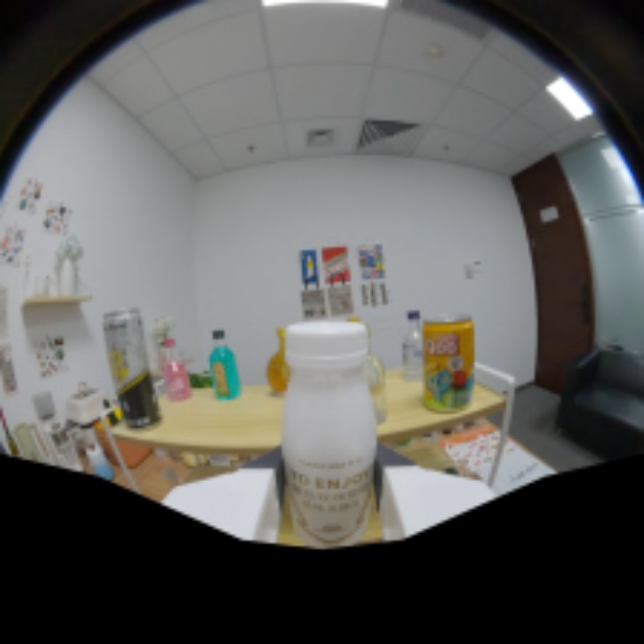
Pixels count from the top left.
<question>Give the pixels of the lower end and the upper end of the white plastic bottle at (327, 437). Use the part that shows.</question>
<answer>(332, 547) and (322, 322)</answer>
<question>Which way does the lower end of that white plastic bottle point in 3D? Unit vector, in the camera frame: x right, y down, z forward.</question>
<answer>(0.04, 1.00, 0.04)</answer>
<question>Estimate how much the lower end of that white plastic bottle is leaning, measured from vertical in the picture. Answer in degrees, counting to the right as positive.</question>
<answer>2</answer>
